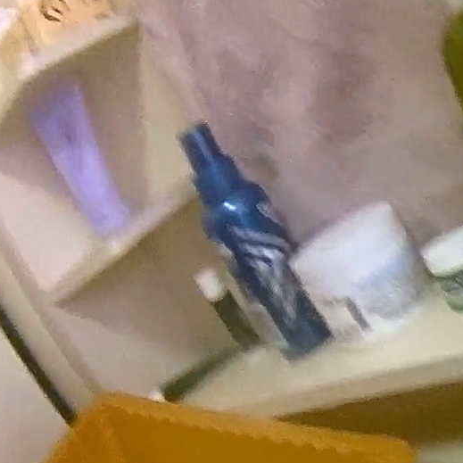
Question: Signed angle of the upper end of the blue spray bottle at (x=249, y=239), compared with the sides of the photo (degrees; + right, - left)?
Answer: -28

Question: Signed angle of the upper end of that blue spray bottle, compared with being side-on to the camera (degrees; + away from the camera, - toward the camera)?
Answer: 0

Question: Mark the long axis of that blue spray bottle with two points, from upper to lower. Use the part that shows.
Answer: (x=193, y=126) and (x=313, y=350)

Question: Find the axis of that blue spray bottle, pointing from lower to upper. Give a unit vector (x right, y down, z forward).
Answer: x=-0.51, y=-0.86, z=0.02

